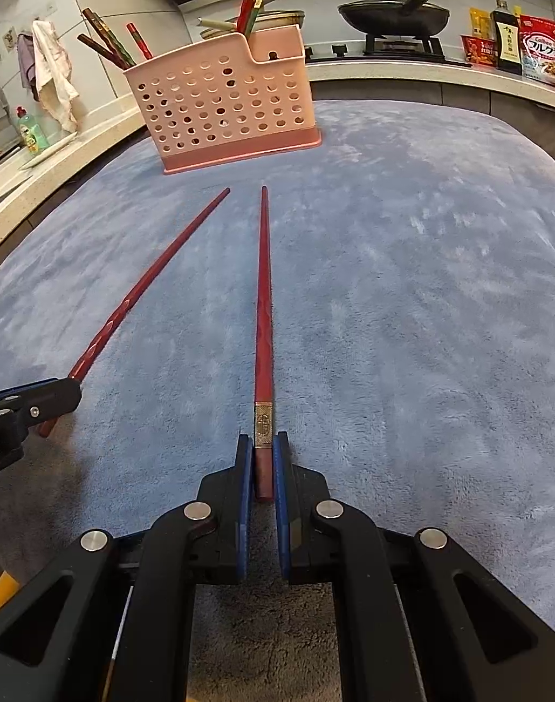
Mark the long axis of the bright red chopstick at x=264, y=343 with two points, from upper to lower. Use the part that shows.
x=265, y=186 and x=263, y=500

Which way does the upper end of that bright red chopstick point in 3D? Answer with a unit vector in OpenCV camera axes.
(-0.02, -0.79, 0.62)

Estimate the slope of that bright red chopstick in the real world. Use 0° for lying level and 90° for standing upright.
1 deg

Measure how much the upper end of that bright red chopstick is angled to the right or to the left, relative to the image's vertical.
0 deg

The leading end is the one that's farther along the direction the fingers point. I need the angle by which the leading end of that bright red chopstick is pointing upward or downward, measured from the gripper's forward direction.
up by 39 deg

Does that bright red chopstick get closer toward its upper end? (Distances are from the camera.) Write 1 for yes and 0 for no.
0

